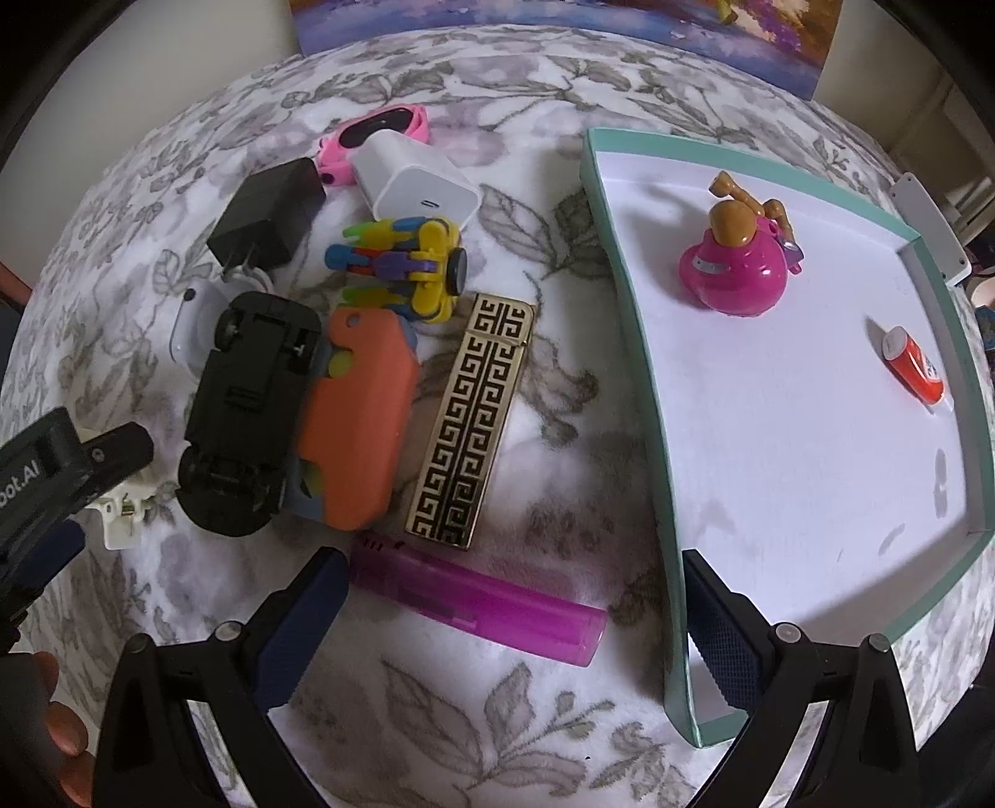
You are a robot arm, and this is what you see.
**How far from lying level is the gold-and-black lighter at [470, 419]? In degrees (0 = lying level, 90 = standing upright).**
0°.

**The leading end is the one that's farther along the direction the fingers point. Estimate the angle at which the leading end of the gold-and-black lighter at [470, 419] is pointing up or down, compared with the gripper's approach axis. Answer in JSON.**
{"direction": "up", "degrees": 64}

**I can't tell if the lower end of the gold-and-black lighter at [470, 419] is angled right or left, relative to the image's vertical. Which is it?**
Left.

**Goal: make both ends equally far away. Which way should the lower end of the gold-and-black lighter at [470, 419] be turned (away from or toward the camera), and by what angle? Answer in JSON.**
{"turn": "away", "degrees": 13}

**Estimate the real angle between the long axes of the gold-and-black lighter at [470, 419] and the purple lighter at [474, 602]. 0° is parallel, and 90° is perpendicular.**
86°.

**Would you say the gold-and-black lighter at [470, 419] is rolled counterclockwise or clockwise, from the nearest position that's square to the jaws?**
Clockwise.

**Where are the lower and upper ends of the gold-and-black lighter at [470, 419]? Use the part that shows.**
[435, 542] and [509, 297]

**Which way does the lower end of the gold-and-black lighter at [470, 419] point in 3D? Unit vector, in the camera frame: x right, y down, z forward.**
x=-0.27, y=0.93, z=-0.26

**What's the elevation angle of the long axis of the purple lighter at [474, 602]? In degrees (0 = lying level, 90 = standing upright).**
3°.

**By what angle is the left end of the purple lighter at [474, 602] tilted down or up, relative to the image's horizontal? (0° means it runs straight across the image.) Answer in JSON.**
{"direction": "up", "degrees": 21}

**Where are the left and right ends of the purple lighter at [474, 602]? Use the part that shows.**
[352, 549] and [601, 643]

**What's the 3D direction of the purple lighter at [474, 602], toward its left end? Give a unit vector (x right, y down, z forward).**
x=-0.94, y=-0.29, z=0.19

